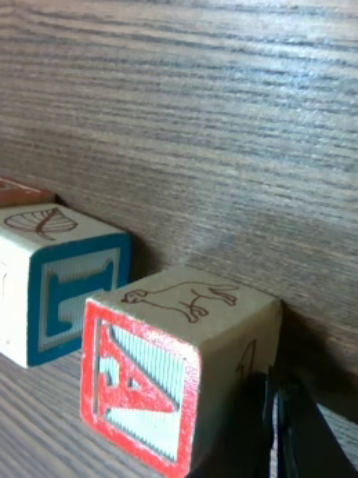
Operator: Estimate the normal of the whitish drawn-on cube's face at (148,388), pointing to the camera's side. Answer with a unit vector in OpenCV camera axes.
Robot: x=-0.65, y=0.15, z=-0.75
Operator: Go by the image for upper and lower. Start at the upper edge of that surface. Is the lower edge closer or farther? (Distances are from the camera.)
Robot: Farther.
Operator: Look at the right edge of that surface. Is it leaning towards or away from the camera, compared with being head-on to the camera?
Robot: Towards.
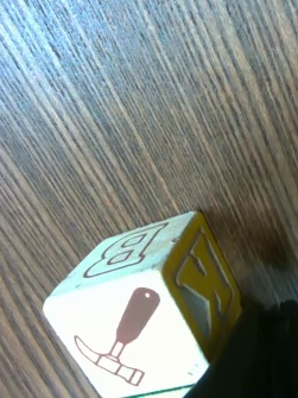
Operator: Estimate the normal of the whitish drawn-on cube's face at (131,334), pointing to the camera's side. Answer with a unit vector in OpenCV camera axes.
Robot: x=-0.37, y=0.39, z=-0.84
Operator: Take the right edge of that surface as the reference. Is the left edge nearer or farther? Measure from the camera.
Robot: Farther.
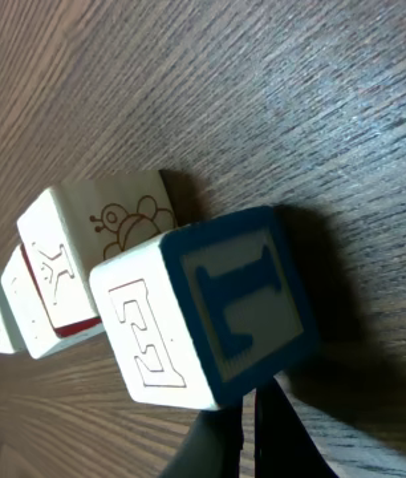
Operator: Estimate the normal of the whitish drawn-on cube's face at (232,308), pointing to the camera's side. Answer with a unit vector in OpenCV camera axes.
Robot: x=0.51, y=-0.20, z=-0.83
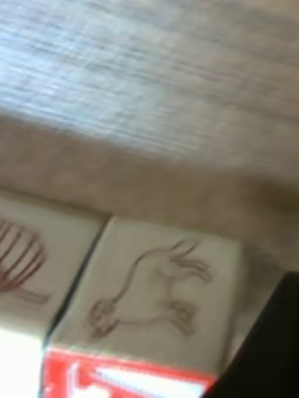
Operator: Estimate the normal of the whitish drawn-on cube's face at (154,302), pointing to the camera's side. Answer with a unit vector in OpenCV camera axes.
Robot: x=0.09, y=-0.66, z=-0.74
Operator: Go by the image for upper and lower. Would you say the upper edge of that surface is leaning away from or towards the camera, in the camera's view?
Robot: Away.
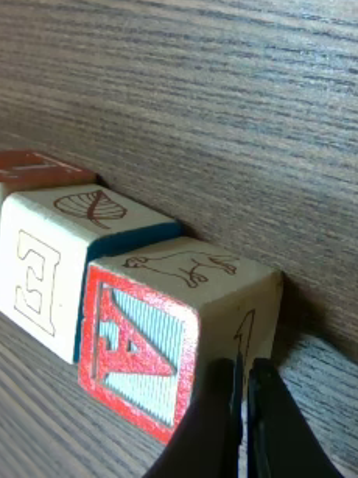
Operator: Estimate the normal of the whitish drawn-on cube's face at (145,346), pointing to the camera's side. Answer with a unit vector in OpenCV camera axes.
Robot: x=-0.66, y=0.13, z=-0.74
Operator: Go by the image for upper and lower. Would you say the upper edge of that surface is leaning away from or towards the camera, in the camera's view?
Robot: Towards.
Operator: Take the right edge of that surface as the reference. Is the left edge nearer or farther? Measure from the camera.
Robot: Farther.
